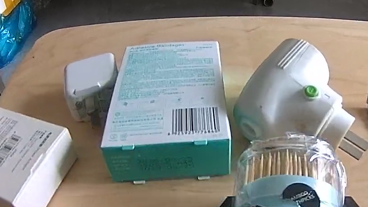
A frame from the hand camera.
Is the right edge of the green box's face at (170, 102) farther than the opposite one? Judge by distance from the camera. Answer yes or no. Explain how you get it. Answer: Normal (right, down, forward): (-0.07, -0.75, -0.66)
Result: No.
